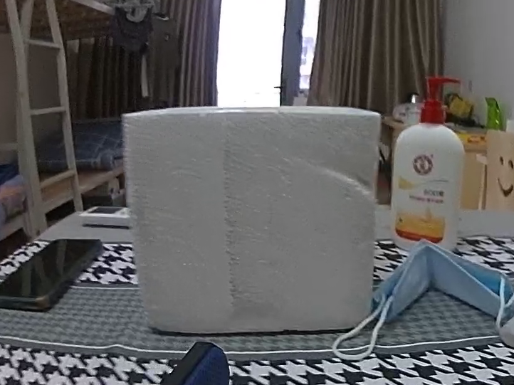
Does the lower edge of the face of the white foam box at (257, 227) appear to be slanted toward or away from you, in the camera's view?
away from me
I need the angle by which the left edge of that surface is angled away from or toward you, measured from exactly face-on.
4 deg away from me
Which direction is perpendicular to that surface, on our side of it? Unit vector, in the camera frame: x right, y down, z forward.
x=-0.06, y=0.23, z=-0.97
